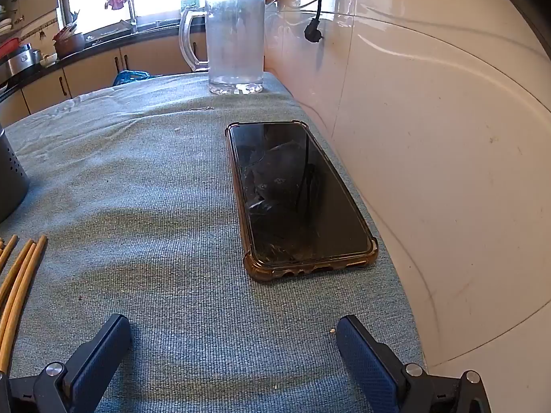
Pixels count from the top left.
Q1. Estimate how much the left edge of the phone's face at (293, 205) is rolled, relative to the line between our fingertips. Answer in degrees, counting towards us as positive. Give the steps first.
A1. Normal (right, down, forward): [0.08, -0.69, -0.72]
Line between the fingertips: [0.99, 0.02, 0.17]
Result: -3

